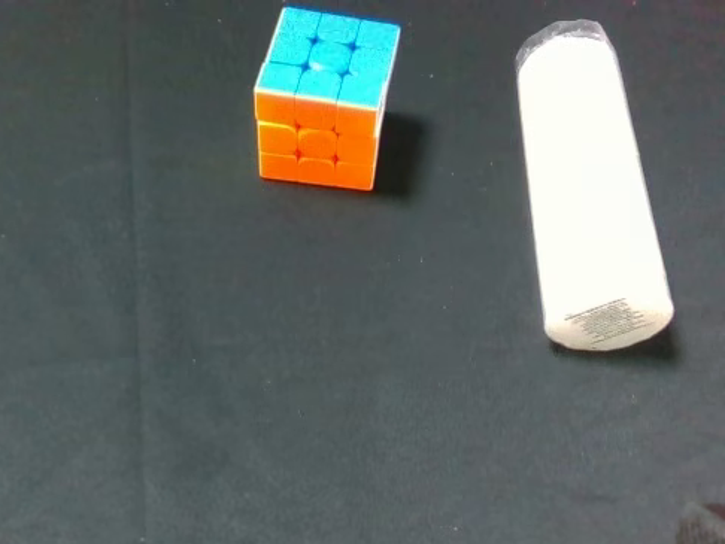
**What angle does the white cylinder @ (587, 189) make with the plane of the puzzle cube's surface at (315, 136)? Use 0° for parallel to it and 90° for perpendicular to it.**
81 degrees

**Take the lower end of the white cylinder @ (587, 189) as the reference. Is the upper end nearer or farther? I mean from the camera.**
farther

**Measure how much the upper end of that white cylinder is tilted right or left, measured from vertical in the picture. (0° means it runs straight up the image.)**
left by 10 degrees

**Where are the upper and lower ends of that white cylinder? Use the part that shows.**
(557, 23) and (617, 348)

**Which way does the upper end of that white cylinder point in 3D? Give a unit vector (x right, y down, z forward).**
[-0.04, -0.84, 0.55]

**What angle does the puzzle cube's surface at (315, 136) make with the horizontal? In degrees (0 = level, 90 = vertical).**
87 degrees

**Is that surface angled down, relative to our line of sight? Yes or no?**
yes

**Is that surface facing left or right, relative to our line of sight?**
left

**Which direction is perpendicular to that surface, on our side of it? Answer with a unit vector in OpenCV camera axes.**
[-0.12, 0.83, -0.55]

